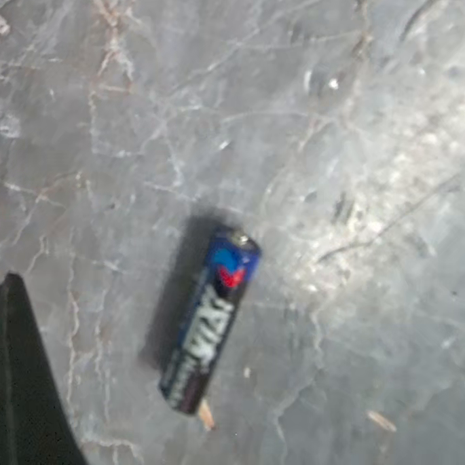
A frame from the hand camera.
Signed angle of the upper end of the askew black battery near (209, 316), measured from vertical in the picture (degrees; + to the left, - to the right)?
-20
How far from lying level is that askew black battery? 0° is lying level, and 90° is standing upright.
5 degrees.
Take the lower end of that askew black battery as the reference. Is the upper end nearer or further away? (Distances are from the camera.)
Nearer.
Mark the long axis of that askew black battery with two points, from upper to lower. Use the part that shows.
(240, 231) and (175, 409)
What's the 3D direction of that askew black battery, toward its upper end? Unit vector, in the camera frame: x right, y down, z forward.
(0.35, -0.82, -0.44)
